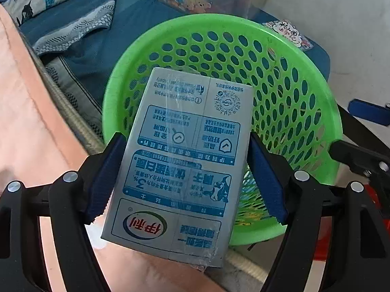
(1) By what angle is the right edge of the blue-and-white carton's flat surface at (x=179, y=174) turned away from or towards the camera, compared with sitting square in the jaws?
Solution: towards by 1°
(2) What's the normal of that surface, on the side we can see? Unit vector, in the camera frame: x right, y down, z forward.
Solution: x=0.05, y=-0.24, z=-0.97
